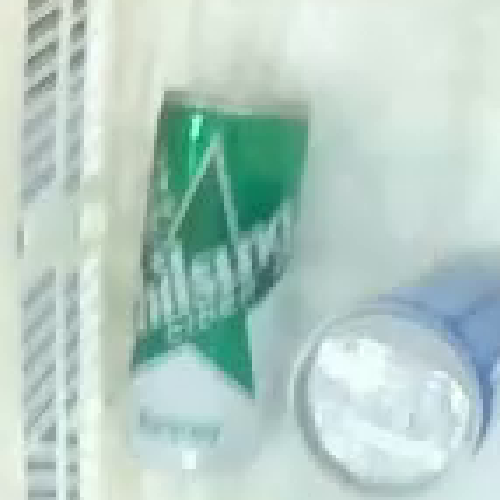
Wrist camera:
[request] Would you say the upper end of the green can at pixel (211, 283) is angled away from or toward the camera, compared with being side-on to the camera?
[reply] Toward the camera
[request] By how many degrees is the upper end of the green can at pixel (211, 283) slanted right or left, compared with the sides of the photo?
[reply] 7 degrees right
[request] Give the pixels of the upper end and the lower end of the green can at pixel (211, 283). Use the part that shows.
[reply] (233, 99) and (191, 467)
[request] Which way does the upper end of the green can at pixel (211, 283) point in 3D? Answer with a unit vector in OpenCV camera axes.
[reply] x=0.12, y=-0.97, z=-0.21
